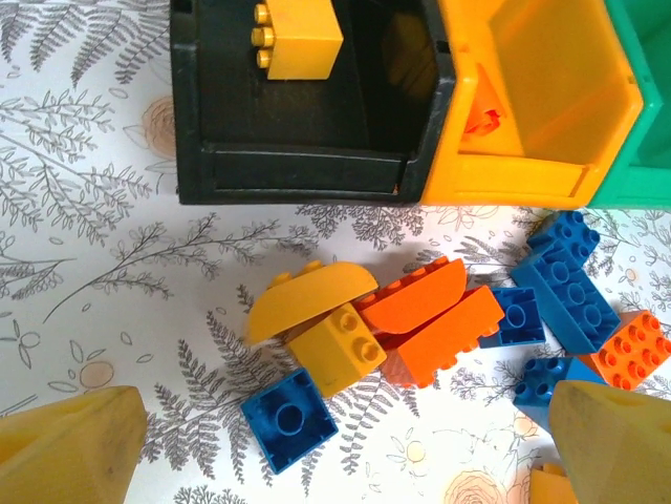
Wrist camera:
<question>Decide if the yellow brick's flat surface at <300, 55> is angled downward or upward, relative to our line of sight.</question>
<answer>Downward.</answer>
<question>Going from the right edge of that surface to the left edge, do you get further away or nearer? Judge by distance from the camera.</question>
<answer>Nearer.</answer>
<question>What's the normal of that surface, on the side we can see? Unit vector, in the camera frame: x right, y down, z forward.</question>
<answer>(0.24, 0.92, -0.31)</answer>
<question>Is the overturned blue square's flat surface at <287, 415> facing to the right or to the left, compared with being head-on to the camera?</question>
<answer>To the right.</answer>
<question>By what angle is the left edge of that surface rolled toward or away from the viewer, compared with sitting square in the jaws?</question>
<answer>20 deg toward the viewer.</answer>
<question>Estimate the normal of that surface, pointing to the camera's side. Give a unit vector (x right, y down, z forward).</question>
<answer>(0.31, -0.38, -0.87)</answer>
